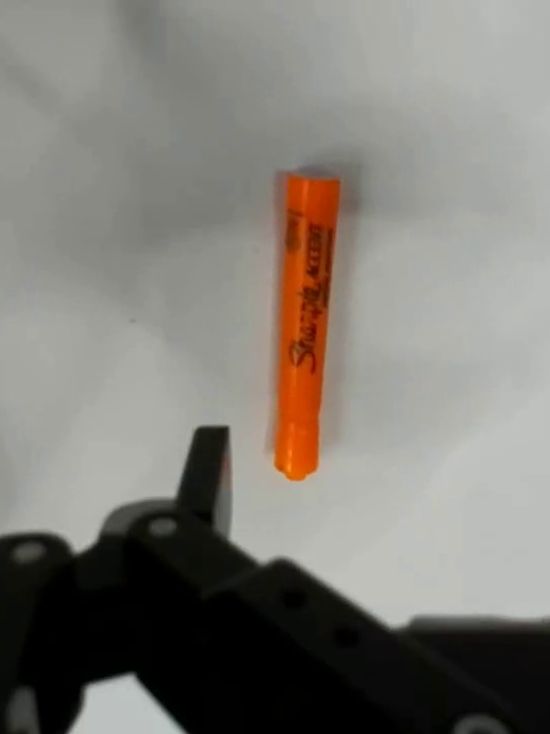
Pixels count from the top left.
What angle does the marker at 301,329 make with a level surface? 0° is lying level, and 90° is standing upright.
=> 0°
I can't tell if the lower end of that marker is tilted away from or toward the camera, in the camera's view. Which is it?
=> away
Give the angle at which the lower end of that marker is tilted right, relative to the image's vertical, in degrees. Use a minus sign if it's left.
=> -4
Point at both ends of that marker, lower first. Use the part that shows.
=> 291,480 and 311,174
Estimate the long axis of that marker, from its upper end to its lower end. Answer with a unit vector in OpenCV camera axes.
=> x=-0.05, y=0.91, z=0.41
